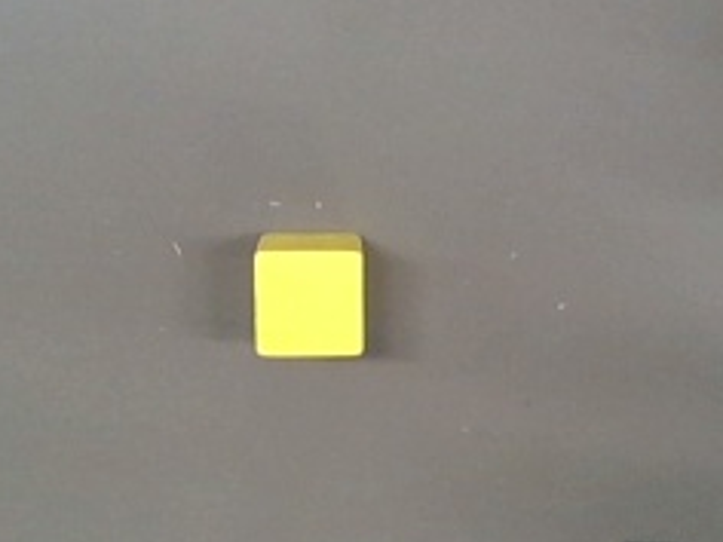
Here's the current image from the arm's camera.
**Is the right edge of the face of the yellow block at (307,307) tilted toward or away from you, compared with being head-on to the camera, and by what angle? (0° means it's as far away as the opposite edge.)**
Toward by 3 degrees

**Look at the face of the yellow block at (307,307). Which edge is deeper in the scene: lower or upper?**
Lower

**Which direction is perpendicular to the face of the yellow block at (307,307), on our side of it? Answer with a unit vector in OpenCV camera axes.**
[0.00, 0.19, -0.98]

